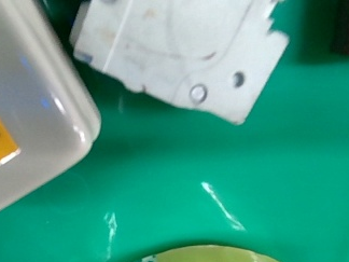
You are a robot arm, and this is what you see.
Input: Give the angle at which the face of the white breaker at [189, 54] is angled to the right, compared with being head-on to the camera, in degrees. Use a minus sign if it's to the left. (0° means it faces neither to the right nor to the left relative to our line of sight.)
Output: 12
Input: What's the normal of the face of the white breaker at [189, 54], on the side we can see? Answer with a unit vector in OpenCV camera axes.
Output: [0.19, 0.24, -0.95]
